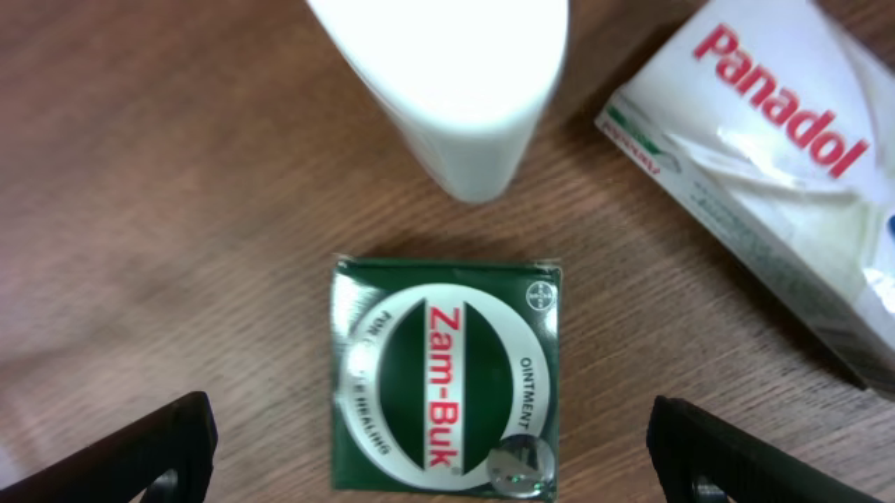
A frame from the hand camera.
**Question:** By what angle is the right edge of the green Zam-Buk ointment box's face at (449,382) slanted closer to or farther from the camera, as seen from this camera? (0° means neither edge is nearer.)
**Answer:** 4° closer

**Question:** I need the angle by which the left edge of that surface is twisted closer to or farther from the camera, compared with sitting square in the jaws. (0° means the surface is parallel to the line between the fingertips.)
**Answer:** 4° farther

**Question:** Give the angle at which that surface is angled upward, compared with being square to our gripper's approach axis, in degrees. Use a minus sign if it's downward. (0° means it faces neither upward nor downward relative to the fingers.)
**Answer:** 24

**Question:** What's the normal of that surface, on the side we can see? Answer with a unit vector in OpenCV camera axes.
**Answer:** [-0.06, 0.02, -1.00]

